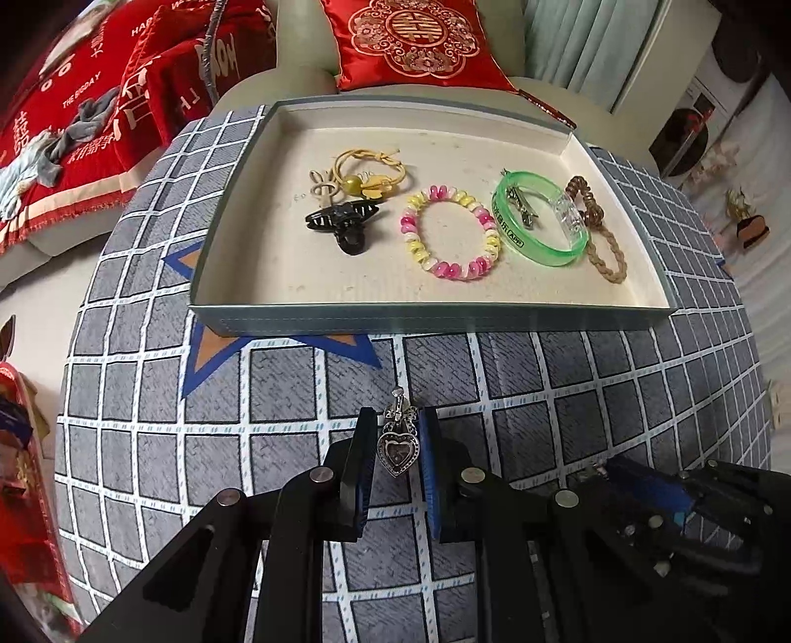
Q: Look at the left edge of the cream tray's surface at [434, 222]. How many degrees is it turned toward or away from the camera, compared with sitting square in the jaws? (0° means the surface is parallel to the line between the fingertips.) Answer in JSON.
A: {"direction": "toward", "degrees": 5}
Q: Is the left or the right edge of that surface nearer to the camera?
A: The left edge.
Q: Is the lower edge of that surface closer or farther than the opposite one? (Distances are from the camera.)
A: Closer.
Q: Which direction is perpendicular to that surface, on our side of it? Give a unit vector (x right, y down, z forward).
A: (0.09, -0.43, -0.90)
